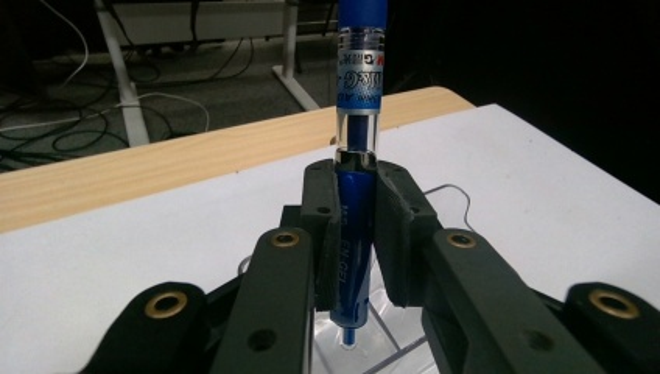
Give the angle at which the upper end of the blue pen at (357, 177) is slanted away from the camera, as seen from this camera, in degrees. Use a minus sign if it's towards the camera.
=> -8
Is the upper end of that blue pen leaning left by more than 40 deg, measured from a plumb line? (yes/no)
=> no
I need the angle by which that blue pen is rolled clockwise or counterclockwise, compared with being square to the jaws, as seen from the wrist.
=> 1 deg clockwise
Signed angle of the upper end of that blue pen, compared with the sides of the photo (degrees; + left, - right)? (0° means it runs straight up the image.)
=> -1
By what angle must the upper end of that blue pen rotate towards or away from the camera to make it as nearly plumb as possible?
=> turn it 34 deg towards the camera
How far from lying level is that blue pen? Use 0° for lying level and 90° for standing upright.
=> 53 deg
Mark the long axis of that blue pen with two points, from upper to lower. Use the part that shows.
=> (361, 0) and (353, 348)
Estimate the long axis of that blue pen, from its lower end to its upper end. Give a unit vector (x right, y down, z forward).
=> x=0.01, y=-0.99, z=-0.15
